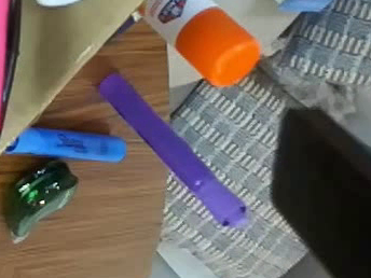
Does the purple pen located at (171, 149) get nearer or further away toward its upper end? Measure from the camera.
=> Further away.
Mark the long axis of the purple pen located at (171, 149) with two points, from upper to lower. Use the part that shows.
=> (104, 78) and (242, 225)
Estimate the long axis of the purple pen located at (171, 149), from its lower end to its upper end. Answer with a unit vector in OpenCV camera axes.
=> [-0.62, -0.68, 0.39]
